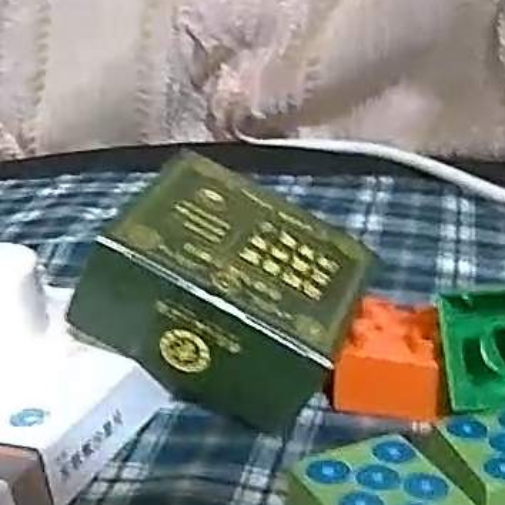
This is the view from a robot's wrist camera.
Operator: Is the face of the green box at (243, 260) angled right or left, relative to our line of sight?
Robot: right
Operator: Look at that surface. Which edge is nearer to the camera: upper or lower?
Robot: the lower edge
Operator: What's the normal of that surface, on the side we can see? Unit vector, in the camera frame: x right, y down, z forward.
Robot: [0.40, -0.75, -0.53]
